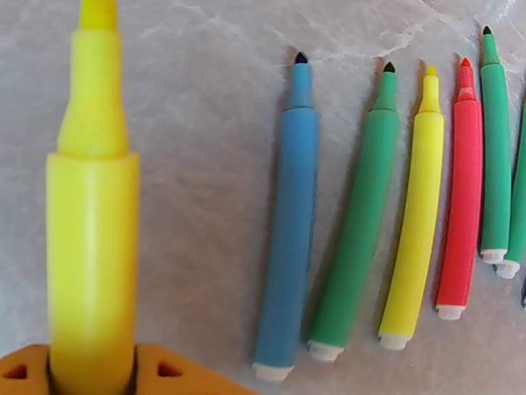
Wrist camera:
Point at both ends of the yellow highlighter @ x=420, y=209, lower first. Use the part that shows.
x=390, y=349 and x=428, y=66
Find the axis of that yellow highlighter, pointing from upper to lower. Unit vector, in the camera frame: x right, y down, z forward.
[-0.20, 0.96, -0.19]
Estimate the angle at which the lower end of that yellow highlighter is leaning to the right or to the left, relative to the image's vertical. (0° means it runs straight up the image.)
8° left
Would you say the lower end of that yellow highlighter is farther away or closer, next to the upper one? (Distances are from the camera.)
closer
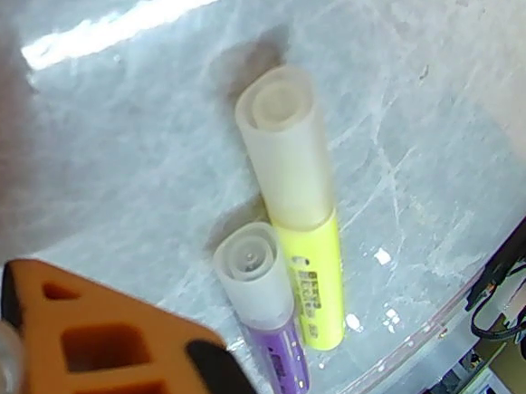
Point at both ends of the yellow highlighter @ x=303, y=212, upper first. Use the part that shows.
x=264, y=73 and x=328, y=349
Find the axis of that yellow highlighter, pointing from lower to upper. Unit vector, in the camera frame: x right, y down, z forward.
[-0.22, -0.55, -0.81]
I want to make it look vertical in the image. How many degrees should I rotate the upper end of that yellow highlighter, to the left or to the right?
turn it 13° right
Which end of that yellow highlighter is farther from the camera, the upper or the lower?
lower
